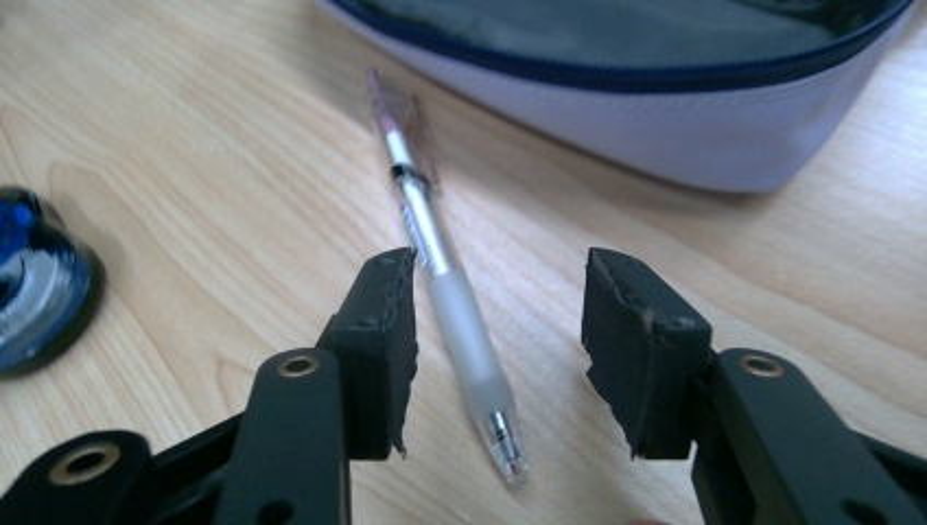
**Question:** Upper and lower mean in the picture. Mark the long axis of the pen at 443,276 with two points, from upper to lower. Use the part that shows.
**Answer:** 368,72 and 519,483

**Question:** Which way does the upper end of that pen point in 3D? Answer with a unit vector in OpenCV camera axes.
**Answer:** x=-0.32, y=-0.81, z=0.50

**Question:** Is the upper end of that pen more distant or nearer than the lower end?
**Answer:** More distant.

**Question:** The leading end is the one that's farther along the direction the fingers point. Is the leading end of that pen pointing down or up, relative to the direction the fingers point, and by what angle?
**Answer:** Up by 41°.

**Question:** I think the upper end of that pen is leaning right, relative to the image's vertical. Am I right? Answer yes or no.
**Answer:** No.

